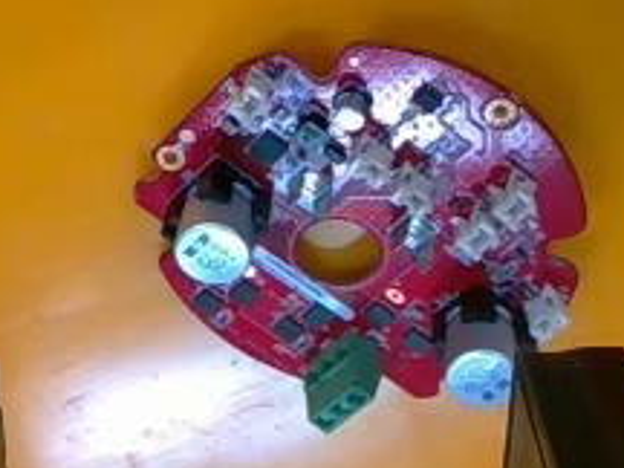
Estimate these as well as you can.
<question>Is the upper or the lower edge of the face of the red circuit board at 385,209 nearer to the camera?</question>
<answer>upper</answer>
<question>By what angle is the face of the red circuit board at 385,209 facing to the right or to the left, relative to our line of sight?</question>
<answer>1° left</answer>
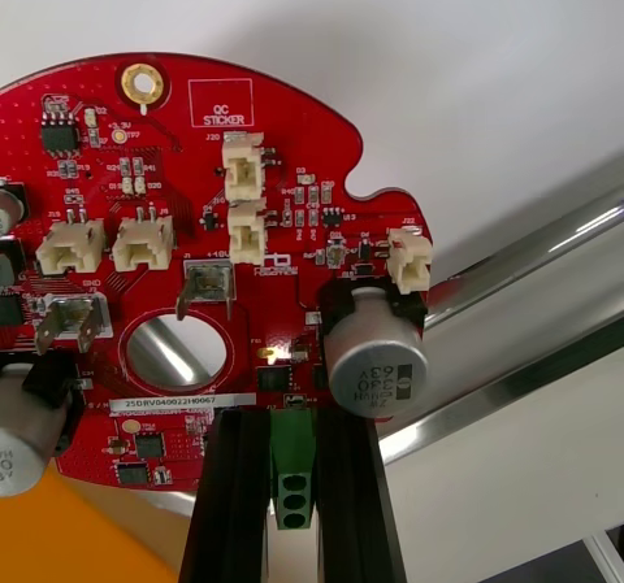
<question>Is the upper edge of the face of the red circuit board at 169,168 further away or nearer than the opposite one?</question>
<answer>nearer</answer>
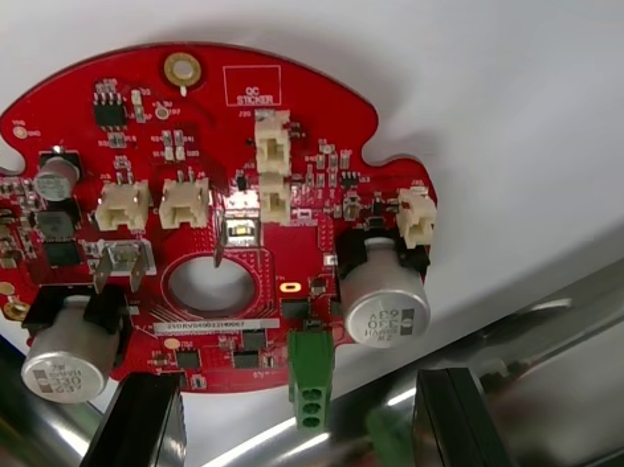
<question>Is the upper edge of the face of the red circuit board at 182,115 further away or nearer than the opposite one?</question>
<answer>nearer</answer>
